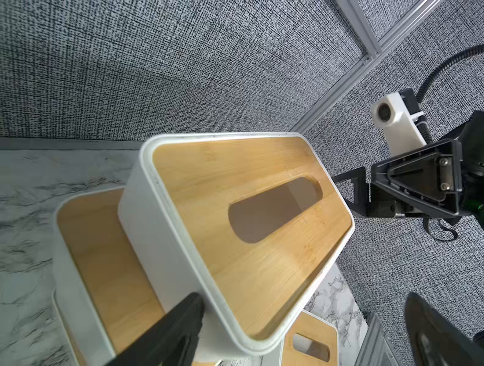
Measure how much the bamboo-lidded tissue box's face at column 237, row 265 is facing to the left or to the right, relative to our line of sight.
34° right
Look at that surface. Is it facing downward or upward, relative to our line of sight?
up
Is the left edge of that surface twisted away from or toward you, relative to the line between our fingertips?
toward
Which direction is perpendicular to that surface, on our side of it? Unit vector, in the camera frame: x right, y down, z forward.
(0.56, -0.46, -0.69)
